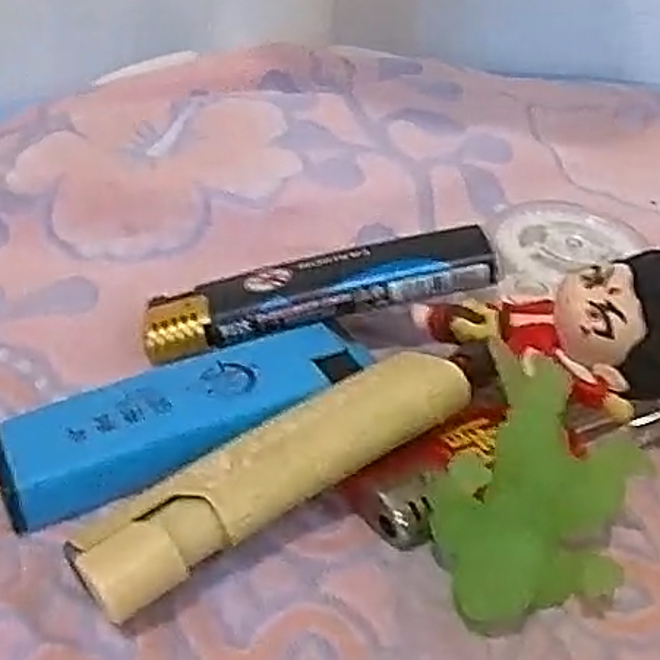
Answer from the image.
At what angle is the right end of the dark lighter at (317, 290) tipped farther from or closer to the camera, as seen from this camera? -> Farther from the camera by 1°.
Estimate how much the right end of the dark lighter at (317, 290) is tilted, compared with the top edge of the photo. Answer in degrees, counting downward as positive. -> -13
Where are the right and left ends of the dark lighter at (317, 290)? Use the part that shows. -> (495, 254) and (142, 337)
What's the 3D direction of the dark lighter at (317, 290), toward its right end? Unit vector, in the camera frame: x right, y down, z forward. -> [0.98, -0.22, 0.01]
